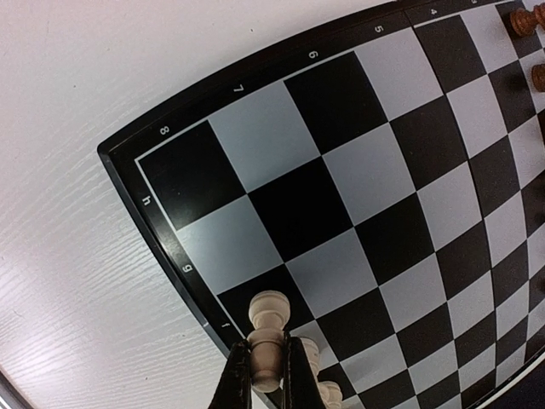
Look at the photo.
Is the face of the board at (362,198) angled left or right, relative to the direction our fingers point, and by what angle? 2° right
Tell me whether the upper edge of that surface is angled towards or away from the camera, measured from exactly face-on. towards
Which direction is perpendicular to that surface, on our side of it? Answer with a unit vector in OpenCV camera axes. [0.06, 0.19, -0.98]
